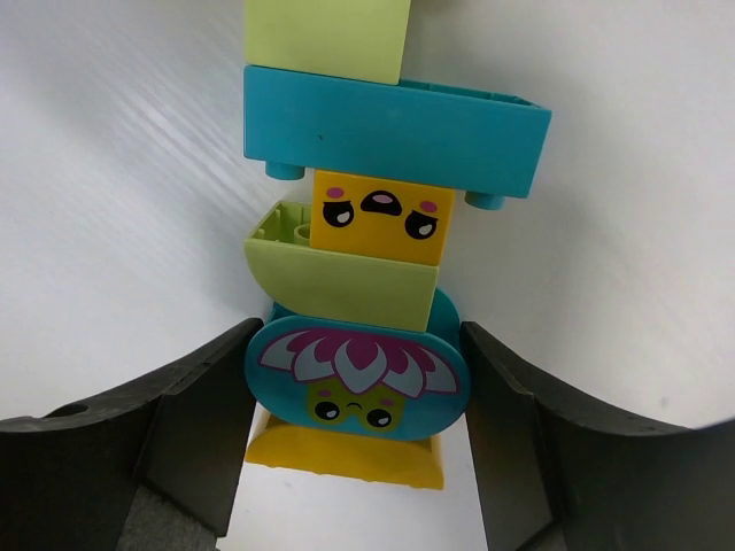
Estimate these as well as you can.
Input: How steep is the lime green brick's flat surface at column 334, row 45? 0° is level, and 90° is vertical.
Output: 2 degrees
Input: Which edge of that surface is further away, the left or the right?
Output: left
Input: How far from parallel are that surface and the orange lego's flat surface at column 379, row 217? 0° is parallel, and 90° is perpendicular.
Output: 5 degrees
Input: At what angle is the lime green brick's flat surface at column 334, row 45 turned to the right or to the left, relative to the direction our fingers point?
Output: left by 4 degrees
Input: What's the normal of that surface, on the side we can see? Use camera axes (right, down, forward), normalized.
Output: (-0.10, 0.45, -0.89)
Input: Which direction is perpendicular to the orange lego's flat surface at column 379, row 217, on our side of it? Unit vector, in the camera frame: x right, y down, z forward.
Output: (-0.08, 0.52, -0.85)
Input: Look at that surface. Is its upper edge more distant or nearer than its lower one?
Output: nearer
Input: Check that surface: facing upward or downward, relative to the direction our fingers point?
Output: up
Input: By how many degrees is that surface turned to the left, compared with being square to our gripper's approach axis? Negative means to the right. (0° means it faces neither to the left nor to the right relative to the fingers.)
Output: 3
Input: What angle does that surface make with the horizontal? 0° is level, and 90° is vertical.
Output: 5 degrees
